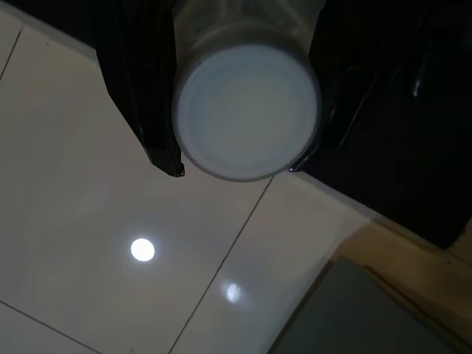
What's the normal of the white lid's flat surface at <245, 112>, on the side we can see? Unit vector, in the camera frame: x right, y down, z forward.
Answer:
(0.08, 0.57, -0.82)
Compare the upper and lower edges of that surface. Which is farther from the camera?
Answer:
lower
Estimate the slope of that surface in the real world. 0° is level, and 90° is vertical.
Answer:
28°
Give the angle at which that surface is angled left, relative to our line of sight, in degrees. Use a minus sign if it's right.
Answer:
-7
